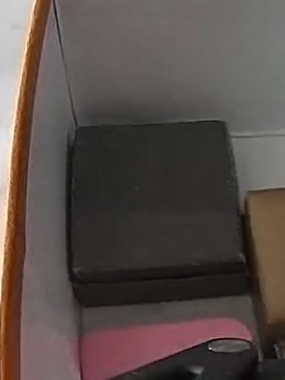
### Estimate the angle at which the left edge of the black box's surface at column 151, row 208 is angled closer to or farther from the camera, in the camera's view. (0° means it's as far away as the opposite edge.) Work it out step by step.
Normal (right, down, forward): x=-0.07, y=-0.52, z=-0.85
Result: farther from the camera by 4°

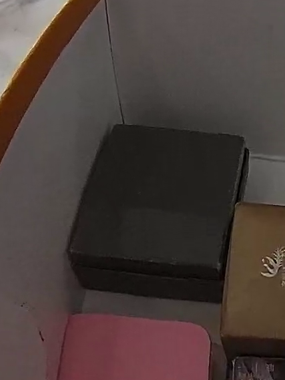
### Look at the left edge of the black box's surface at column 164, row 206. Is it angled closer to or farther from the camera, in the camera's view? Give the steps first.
Normal (right, down, forward): x=-0.18, y=-0.59, z=-0.79
Result: farther from the camera

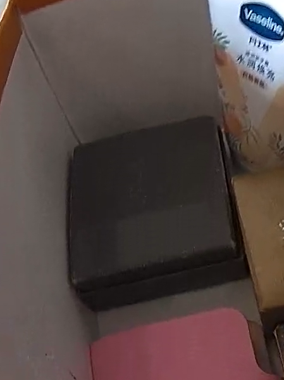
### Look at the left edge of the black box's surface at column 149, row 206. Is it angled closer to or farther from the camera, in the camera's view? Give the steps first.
Normal (right, down, forward): x=-0.26, y=-0.53, z=-0.81
Result: farther from the camera

